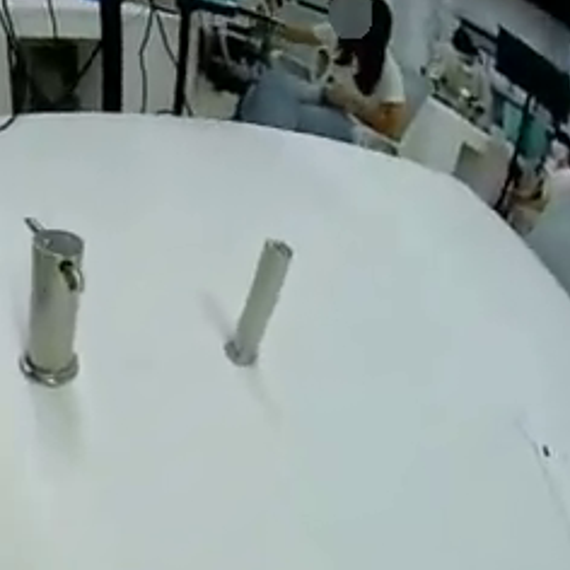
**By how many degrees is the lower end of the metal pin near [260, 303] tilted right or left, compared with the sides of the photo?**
Left by 20 deg

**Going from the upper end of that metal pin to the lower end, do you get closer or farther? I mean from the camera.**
Farther

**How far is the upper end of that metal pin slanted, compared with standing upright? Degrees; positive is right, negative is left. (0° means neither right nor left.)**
0

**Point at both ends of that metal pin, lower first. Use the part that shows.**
[236, 364] and [281, 241]

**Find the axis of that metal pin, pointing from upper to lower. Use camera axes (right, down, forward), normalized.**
(-0.37, 0.81, 0.46)

